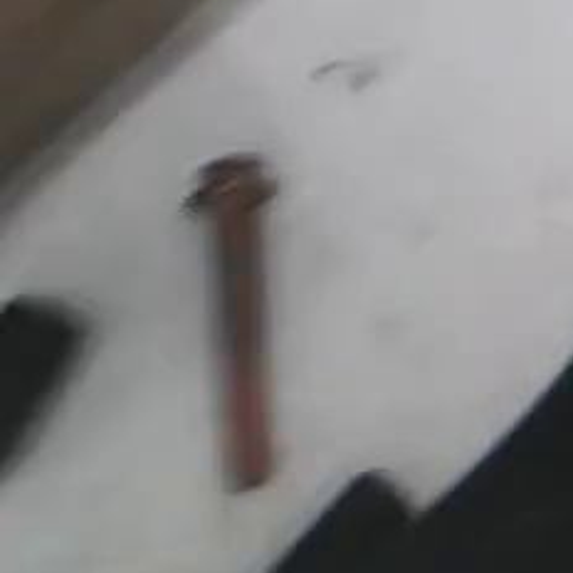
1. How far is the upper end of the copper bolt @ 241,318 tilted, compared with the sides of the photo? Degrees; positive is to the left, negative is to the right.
4
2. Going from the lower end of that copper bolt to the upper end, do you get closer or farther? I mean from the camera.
Farther
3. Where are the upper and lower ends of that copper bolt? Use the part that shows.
230,156 and 253,489
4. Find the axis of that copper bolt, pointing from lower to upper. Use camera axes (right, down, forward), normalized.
[-0.12, -0.94, 0.33]
